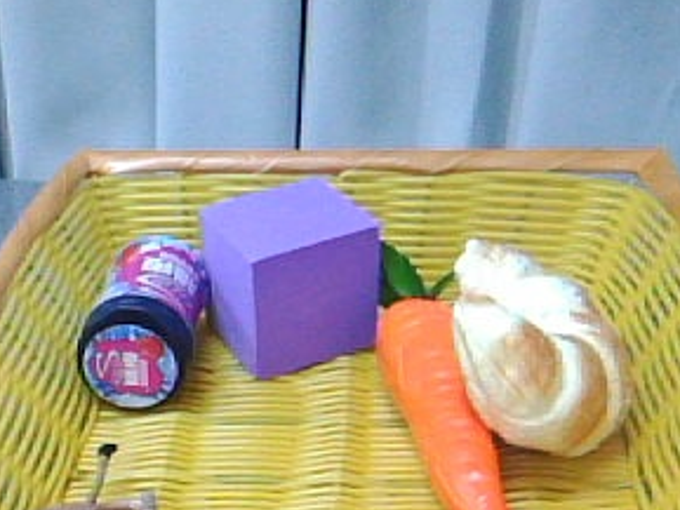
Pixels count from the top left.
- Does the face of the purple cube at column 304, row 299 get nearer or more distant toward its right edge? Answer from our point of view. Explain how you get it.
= Normal (right, down, forward): [0.47, 0.40, -0.79]
Result: More distant.
